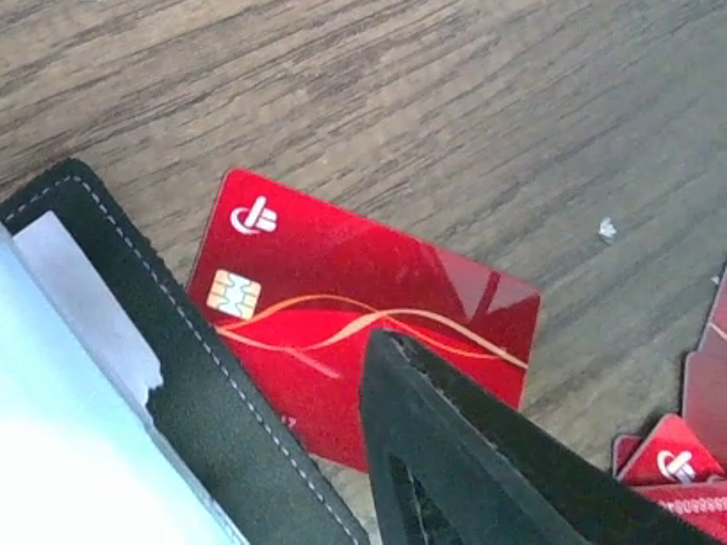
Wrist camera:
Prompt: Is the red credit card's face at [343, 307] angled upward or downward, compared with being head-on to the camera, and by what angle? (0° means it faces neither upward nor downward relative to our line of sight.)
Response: Down by 4°

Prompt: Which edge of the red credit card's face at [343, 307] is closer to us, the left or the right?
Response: Left

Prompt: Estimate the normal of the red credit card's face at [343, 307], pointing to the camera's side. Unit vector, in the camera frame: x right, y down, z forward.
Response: (0.47, 0.01, -0.88)

